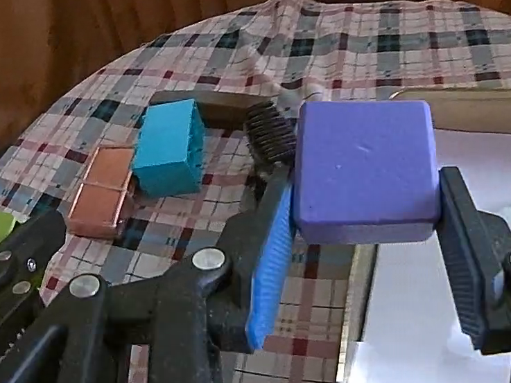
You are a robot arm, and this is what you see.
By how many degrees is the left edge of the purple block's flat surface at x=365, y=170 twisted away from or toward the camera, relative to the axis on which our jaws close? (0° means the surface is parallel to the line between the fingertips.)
0°

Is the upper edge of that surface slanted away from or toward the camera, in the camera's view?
away

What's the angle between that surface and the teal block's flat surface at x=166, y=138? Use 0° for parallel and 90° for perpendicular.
14°

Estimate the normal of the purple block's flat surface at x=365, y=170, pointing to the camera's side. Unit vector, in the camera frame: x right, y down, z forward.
x=-0.21, y=-0.39, z=-0.89

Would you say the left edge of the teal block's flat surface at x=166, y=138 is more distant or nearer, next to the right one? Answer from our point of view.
more distant

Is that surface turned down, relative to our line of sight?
no

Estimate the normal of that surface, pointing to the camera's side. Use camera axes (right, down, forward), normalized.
x=-0.21, y=-0.61, z=-0.77

